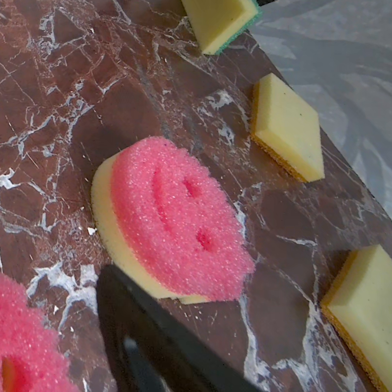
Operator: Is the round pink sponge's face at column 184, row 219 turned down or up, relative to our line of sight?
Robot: up
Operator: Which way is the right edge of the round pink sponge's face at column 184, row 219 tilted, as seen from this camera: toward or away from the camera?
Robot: away from the camera
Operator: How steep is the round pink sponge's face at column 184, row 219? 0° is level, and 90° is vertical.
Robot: 0 degrees
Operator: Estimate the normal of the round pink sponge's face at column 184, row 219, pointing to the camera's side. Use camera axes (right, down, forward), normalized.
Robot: (0.79, -0.32, -0.52)
